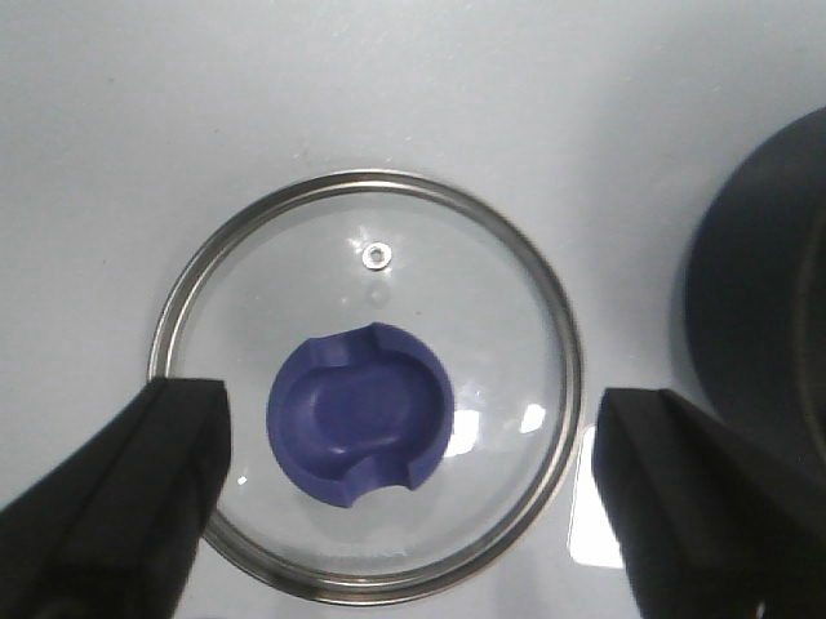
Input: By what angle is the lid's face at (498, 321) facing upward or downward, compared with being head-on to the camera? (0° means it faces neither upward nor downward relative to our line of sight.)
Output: down by 5 degrees
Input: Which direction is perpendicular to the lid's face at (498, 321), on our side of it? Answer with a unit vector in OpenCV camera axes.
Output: x=0.02, y=0.07, z=-1.00
